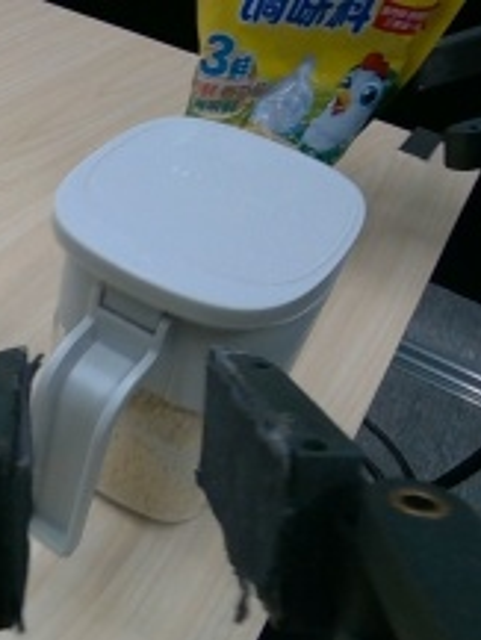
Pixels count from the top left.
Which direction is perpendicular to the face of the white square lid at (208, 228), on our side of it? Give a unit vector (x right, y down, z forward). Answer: x=0.29, y=-0.70, z=-0.65
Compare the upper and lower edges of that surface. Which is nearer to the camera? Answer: lower
